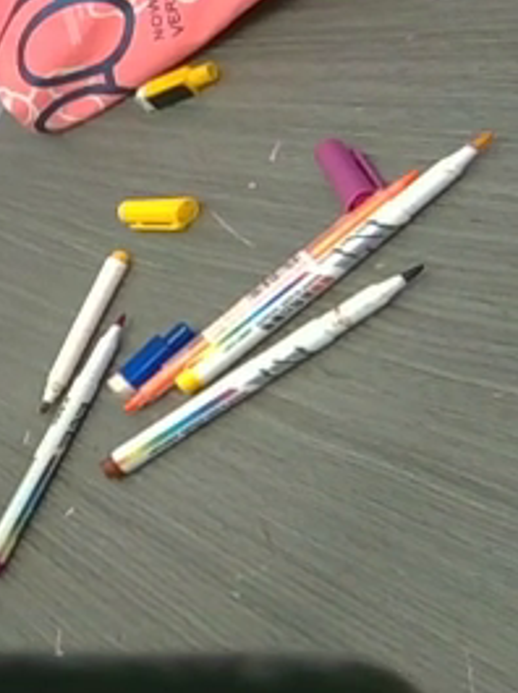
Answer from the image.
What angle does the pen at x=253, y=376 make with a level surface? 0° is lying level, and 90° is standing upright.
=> 1°
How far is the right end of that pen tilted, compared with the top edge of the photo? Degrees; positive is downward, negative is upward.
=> -33
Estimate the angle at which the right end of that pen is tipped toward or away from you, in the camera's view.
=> 11° toward me
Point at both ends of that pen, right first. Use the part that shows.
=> x=421, y=267 and x=105, y=472
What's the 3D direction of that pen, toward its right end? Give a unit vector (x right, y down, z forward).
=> x=0.79, y=-0.59, z=-0.16
